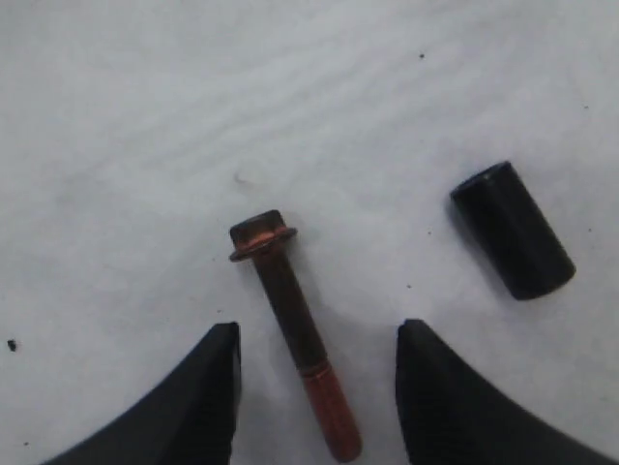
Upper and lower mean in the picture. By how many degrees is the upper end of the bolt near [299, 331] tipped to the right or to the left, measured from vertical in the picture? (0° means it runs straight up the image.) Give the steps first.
Ends: upper [253, 217]; lower [350, 460]
Result: Left by 22 degrees
